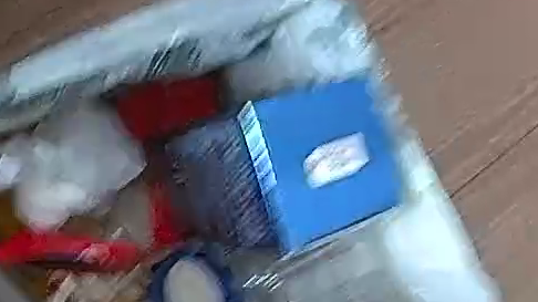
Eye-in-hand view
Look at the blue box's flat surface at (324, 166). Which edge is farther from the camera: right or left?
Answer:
right
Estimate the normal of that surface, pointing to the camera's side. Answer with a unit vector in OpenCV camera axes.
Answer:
(0.40, -0.14, -0.91)
